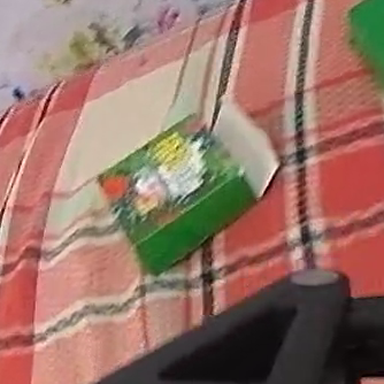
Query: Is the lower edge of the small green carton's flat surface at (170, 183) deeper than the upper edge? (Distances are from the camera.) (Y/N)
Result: N
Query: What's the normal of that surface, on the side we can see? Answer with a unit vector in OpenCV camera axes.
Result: x=-0.43, y=-0.66, z=-0.62
